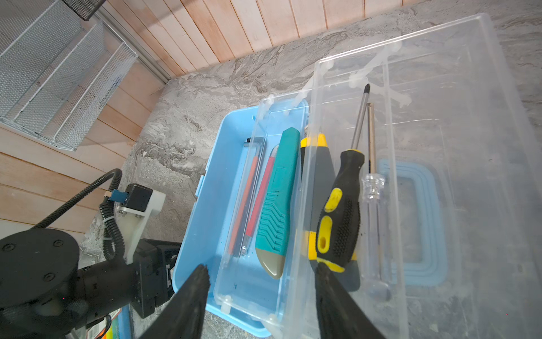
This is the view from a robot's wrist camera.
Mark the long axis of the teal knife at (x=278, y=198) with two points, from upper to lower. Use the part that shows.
(x=293, y=127) and (x=263, y=275)
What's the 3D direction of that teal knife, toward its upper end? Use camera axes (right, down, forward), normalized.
(0.22, -0.89, 0.41)
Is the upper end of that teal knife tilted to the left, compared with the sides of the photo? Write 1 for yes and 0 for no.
0
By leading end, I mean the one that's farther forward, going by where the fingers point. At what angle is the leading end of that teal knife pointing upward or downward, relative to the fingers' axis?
39° upward
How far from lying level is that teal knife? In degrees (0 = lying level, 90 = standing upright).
2°
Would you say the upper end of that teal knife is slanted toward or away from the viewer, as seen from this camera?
away from the viewer
